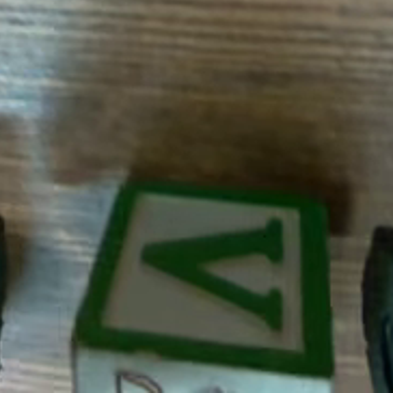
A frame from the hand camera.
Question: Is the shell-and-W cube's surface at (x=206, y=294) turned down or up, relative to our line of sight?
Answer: Up

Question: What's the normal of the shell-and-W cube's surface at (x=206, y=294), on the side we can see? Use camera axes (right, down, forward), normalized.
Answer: [0.02, -0.72, -0.70]

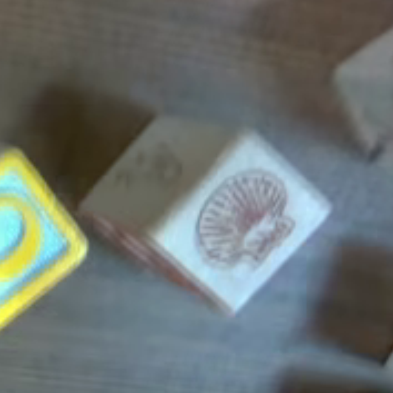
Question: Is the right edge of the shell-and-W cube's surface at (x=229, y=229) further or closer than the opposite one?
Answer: Further

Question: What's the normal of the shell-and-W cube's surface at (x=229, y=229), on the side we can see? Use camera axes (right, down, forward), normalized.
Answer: [0.56, 0.24, -0.79]

